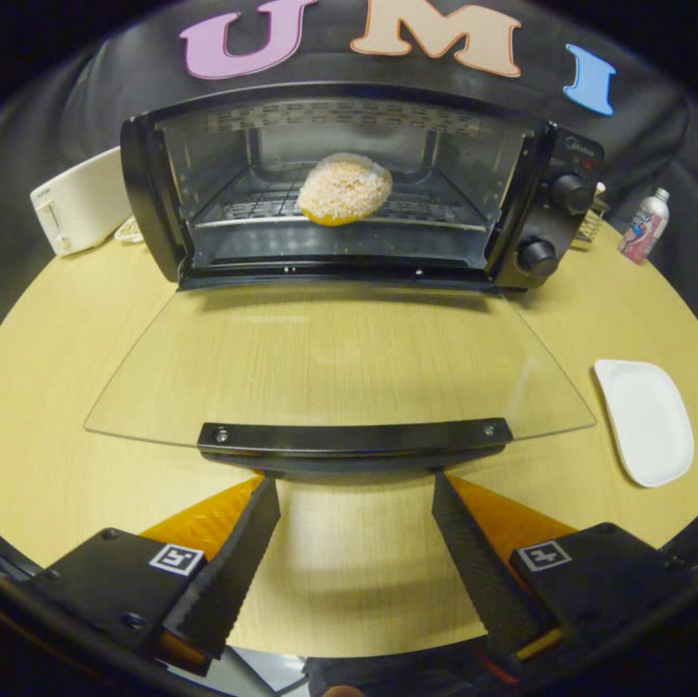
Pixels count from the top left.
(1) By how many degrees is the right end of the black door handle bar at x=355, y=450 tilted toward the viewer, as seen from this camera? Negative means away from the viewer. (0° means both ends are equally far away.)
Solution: -3
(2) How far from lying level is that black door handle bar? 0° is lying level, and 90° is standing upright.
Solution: 0 deg
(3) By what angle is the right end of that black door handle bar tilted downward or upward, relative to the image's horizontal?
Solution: 1 deg upward
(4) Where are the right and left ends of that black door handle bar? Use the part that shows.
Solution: x=513, y=439 and x=196, y=446
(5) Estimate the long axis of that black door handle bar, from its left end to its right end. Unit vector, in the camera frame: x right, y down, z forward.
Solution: (1.00, -0.01, 0.03)
